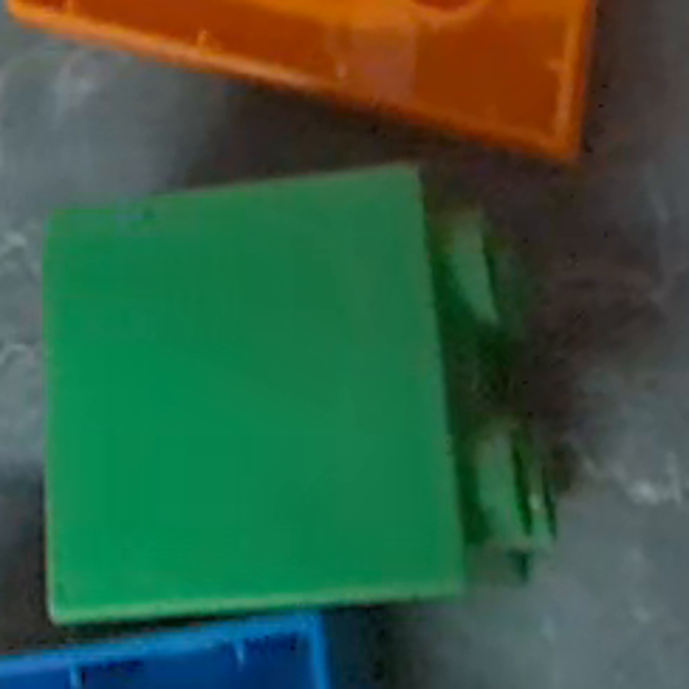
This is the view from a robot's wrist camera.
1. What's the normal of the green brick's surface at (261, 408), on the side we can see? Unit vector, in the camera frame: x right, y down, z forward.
[-0.24, -0.09, -0.97]
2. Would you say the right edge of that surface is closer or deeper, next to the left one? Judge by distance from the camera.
closer
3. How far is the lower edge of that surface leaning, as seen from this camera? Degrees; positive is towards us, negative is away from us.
4
